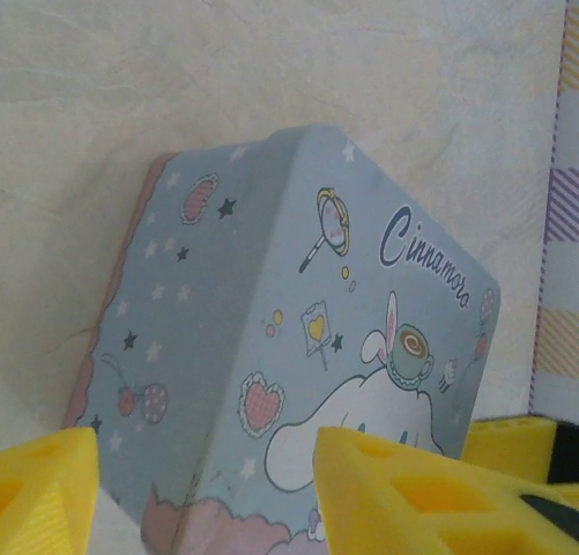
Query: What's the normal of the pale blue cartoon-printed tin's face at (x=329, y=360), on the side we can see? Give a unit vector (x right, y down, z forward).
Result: x=0.76, y=0.11, z=-0.64
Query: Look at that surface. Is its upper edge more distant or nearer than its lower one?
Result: Nearer
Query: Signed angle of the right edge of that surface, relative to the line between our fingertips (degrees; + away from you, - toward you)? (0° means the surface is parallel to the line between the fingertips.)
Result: 39
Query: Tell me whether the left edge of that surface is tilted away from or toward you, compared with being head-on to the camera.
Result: Toward
